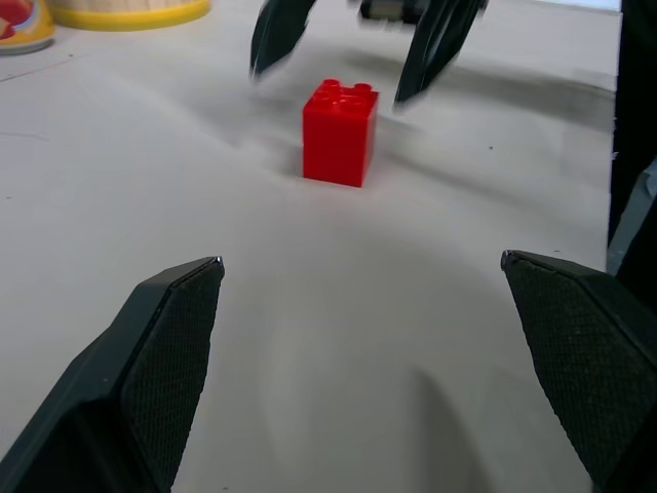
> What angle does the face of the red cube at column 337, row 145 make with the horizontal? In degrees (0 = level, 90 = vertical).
86 degrees
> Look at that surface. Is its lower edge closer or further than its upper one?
further
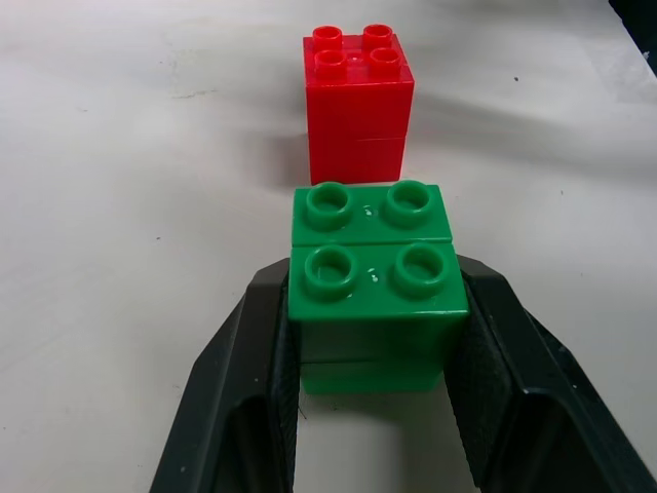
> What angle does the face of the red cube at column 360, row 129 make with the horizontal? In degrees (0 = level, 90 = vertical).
87 degrees
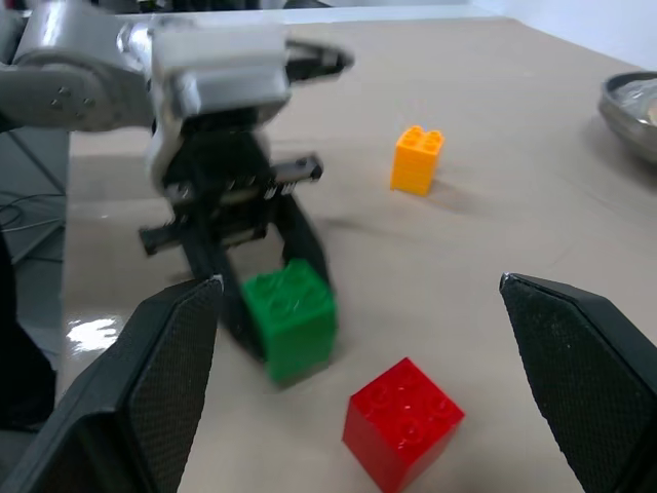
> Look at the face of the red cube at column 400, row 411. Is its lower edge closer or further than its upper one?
closer
